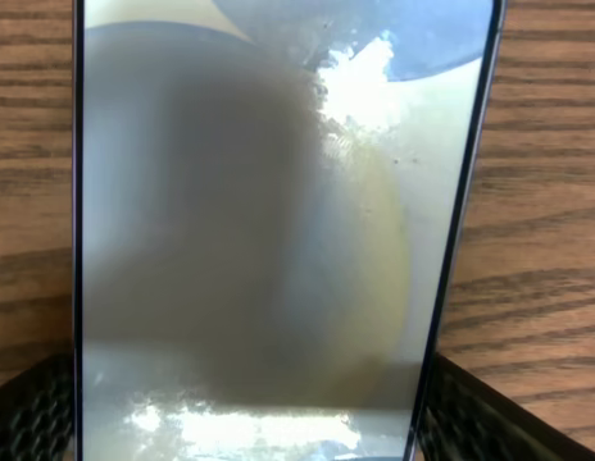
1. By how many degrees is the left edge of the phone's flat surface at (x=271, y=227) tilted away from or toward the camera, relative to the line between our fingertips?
0 degrees.
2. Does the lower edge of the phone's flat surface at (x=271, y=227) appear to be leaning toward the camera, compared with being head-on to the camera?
No.
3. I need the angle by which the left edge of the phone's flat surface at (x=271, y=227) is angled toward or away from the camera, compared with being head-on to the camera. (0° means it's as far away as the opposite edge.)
Toward the camera by 5 degrees.
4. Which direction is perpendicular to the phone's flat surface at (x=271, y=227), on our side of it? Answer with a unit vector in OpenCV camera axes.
x=0.15, y=0.22, z=-0.96
